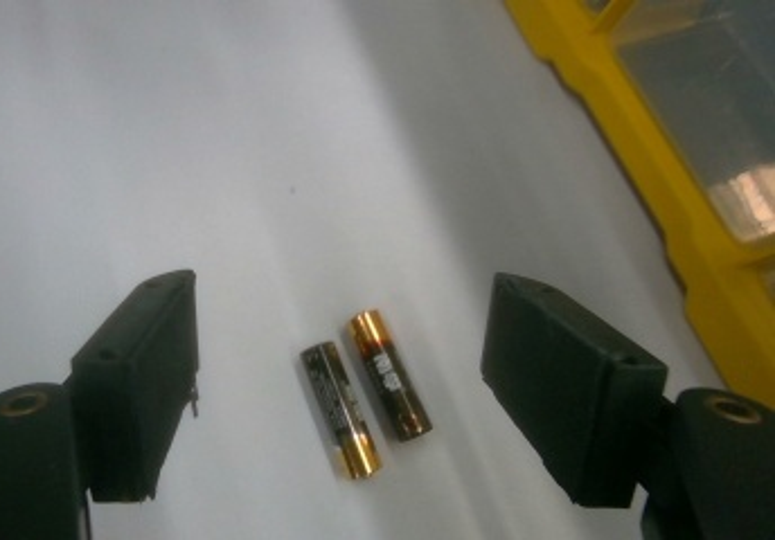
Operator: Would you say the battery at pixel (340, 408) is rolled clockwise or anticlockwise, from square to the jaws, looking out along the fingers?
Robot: Anticlockwise.
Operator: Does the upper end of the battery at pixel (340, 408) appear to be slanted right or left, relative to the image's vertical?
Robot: Left.
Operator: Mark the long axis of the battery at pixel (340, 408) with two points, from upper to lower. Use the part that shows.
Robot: (316, 345) and (367, 477)
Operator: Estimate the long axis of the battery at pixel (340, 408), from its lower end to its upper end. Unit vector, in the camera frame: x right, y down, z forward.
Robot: [-0.40, -0.90, 0.19]
